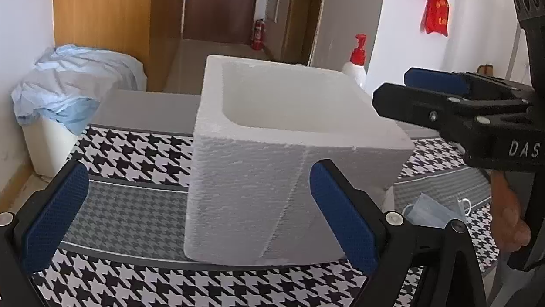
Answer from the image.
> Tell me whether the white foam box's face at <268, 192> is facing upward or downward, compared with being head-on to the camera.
down
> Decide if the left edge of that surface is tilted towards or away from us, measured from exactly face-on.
towards
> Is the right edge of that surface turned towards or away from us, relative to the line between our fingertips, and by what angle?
towards by 5°
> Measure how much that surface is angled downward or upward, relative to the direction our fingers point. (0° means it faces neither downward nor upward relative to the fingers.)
down by 7°
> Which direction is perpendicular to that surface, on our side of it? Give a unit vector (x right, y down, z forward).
x=0.15, y=0.61, z=-0.78
